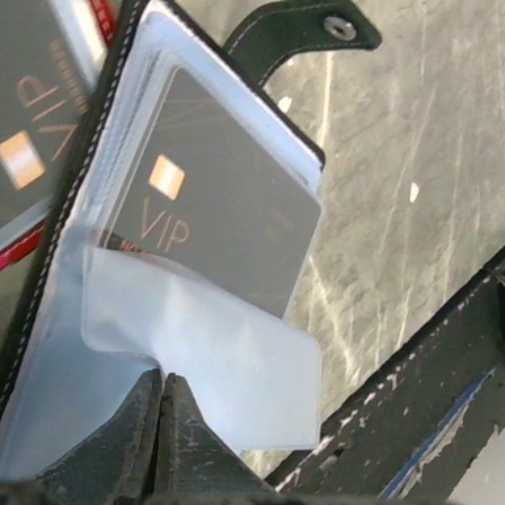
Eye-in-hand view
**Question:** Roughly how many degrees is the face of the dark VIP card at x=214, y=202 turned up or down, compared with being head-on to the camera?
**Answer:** 1° down.

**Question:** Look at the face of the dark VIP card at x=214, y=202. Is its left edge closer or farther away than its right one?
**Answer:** Closer.

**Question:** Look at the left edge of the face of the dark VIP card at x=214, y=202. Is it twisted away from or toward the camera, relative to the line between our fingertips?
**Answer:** Toward the camera.

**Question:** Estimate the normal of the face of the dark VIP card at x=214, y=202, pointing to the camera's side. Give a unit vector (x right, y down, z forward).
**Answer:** x=0.76, y=0.07, z=-0.64

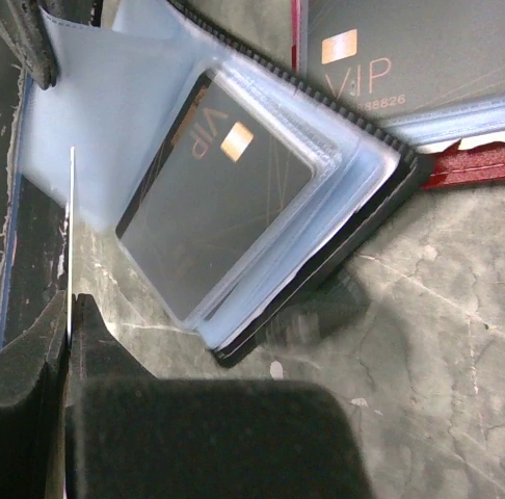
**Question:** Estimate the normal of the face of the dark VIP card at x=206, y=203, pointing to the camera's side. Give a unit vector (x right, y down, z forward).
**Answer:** x=-0.55, y=0.06, z=-0.83

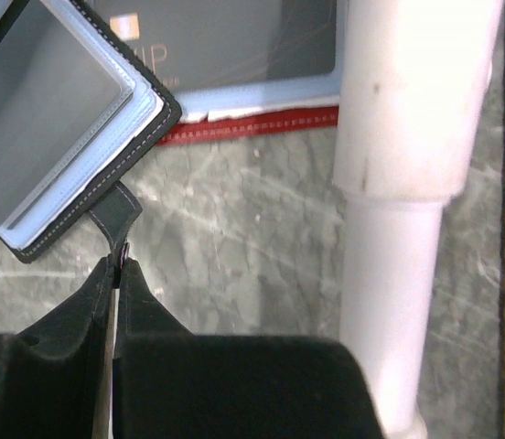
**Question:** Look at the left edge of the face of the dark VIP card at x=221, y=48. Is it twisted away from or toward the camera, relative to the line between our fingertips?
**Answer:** Away from the camera.

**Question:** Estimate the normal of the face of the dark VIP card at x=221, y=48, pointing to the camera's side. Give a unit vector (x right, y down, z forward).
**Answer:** x=0.12, y=0.33, z=-0.94

